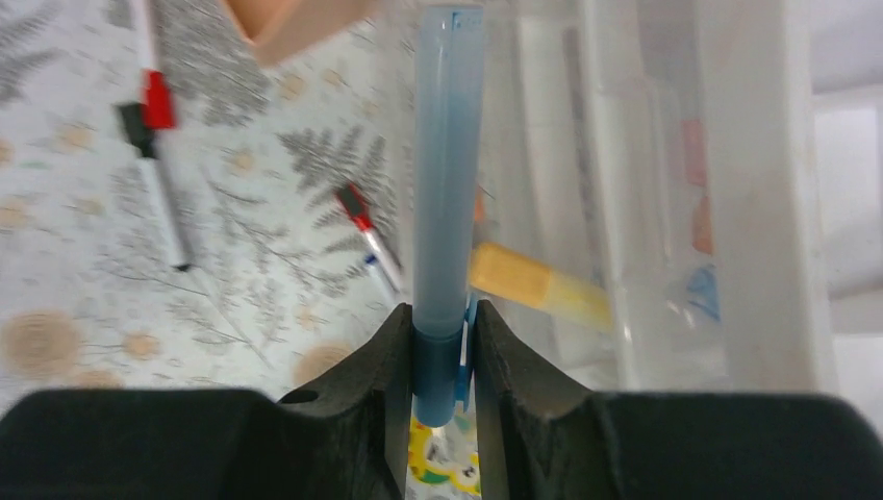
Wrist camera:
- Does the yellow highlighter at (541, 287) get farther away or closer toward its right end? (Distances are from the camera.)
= farther away
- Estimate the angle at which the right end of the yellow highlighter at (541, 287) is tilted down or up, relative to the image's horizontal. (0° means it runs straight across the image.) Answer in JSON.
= {"direction": "down", "degrees": 21}
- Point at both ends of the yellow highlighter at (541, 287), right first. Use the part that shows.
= (617, 316) and (470, 260)
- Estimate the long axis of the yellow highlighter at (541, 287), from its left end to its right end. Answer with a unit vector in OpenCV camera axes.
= (0.87, 0.33, 0.36)
